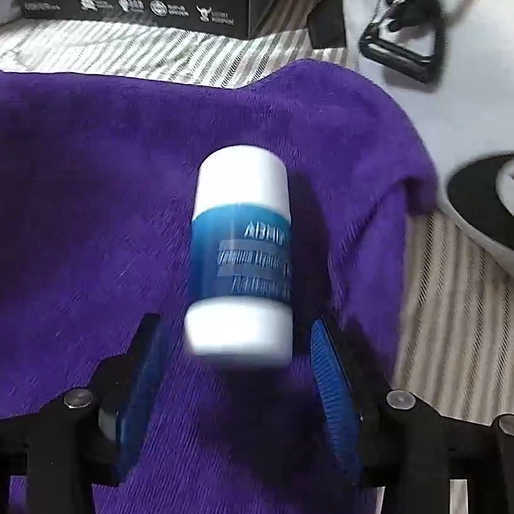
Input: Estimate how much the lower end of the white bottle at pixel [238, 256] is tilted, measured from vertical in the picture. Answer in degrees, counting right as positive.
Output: -1
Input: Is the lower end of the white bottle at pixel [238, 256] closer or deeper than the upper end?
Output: closer
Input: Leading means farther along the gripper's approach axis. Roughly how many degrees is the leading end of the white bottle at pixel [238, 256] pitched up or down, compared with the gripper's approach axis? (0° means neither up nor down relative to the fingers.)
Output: 47° up
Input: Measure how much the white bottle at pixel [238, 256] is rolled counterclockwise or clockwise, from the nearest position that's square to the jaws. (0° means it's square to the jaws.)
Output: 1° clockwise
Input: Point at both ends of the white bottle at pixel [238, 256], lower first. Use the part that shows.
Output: [236, 367] and [241, 145]
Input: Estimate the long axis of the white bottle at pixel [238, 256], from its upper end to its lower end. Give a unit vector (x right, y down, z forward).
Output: x=0.00, y=0.91, z=-0.41
